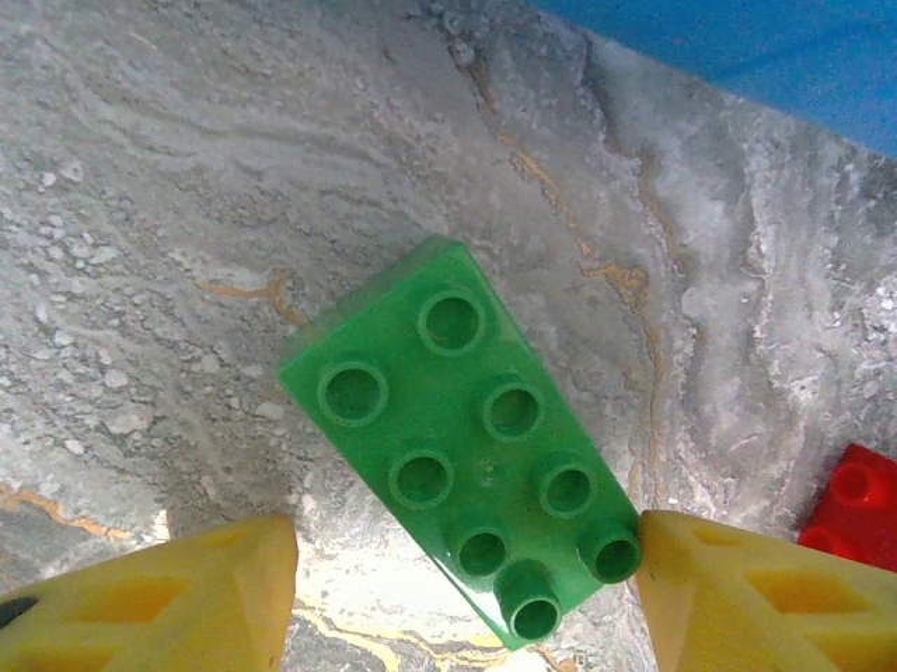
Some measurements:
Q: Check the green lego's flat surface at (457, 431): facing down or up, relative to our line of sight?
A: Down
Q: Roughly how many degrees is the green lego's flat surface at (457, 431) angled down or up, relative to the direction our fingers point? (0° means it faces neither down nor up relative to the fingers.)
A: 9 degrees up
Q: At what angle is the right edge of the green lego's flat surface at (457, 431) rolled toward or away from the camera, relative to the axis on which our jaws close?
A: 12 degrees away
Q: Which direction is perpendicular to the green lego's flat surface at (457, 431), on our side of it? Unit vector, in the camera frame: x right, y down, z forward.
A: [0.18, 0.28, -0.94]
